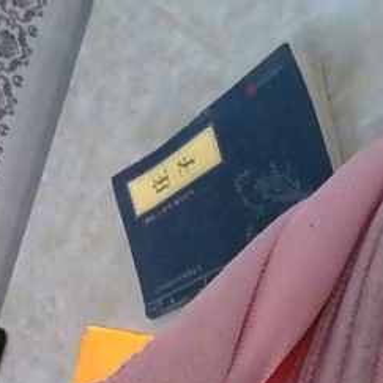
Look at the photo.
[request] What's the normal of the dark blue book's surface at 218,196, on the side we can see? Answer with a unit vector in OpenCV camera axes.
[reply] [-0.64, -0.17, -0.75]
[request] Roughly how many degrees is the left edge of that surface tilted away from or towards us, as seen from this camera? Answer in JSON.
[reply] {"direction": "away", "degrees": 38}
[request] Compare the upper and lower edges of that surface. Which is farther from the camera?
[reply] Upper
